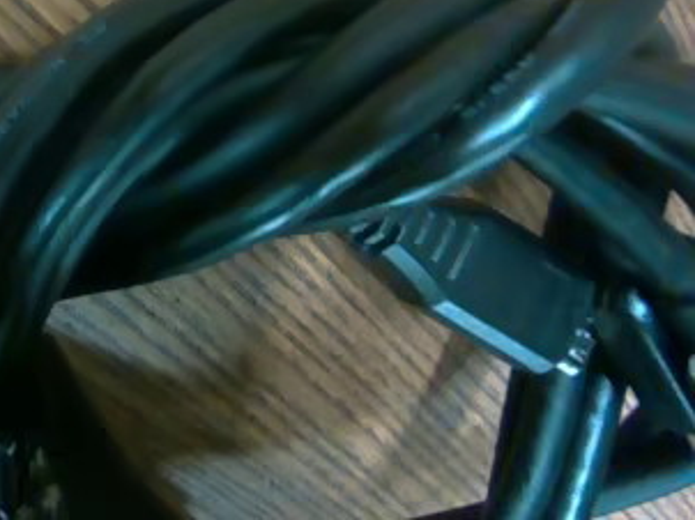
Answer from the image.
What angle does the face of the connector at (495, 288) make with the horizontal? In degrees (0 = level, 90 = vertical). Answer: 18 degrees
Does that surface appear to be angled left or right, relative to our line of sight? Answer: right
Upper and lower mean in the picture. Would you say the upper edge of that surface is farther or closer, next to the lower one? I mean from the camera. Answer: closer
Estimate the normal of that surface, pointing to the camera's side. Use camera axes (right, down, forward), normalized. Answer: [0.52, 0.28, -0.81]
